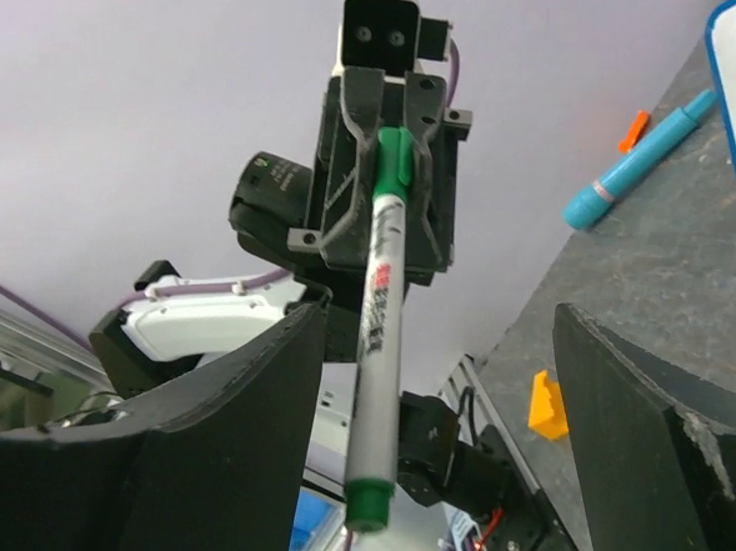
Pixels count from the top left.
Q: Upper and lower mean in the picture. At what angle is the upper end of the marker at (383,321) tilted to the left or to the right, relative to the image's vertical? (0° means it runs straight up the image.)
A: to the right by 4 deg
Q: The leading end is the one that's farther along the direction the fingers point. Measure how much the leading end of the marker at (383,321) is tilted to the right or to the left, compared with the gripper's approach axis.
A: to the left by 2 deg
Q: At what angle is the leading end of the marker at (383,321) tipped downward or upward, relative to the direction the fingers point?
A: downward by 8 deg
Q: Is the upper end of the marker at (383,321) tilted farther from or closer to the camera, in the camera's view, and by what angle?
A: farther from the camera by 46 deg
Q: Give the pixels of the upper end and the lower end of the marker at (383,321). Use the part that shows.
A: (396,127) and (368,532)
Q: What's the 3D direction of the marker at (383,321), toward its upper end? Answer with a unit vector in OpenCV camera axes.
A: [0.07, -0.71, 0.70]
